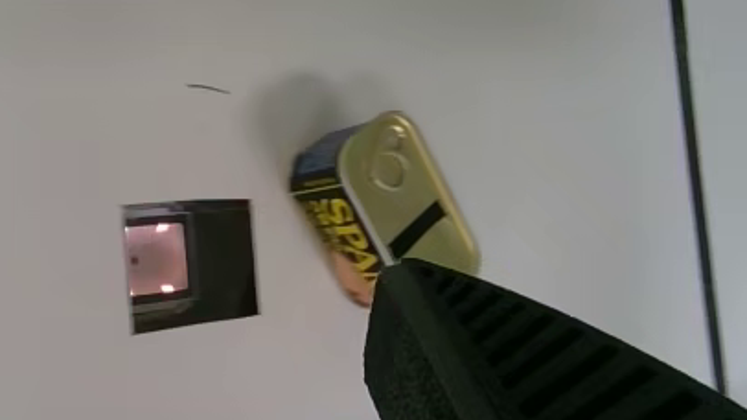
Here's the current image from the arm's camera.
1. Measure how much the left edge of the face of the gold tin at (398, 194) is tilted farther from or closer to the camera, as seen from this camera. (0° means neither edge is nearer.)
42° closer
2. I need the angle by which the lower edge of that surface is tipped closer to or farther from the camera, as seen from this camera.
5° closer
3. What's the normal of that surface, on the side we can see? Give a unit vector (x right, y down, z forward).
x=0.65, y=-0.04, z=-0.76
